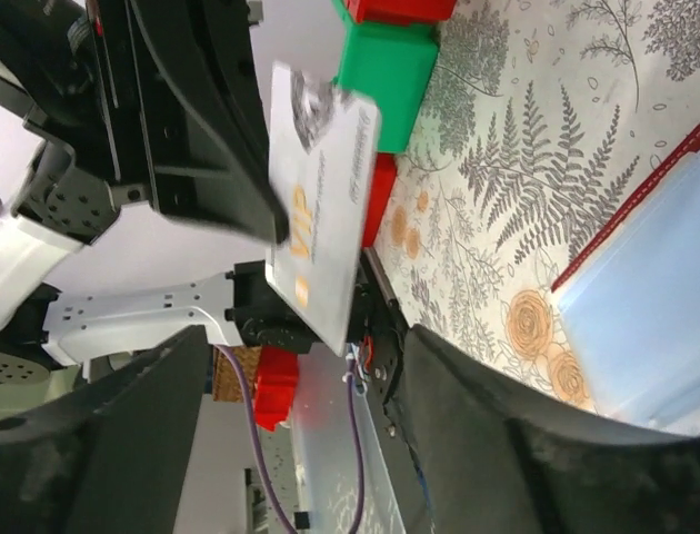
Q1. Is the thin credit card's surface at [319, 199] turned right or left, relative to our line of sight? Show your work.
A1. Normal (right, down, forward): x=-0.76, y=0.24, z=-0.60
Result: Left

